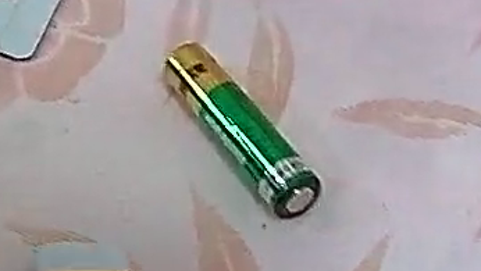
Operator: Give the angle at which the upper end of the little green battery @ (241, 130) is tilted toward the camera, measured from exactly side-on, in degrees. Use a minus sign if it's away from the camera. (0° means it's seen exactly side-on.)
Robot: -37
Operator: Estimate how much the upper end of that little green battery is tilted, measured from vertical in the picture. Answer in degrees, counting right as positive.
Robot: -38
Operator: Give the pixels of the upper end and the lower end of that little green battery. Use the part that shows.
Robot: (175, 48) and (305, 212)
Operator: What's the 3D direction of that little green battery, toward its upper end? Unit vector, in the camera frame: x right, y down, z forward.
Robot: (-0.50, -0.64, 0.59)
